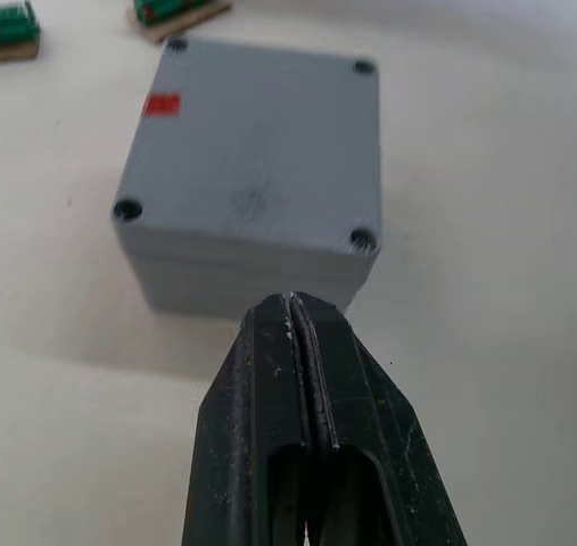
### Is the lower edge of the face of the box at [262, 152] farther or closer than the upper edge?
Closer

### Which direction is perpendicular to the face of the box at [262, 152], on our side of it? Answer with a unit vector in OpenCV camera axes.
(0.11, -0.45, -0.89)

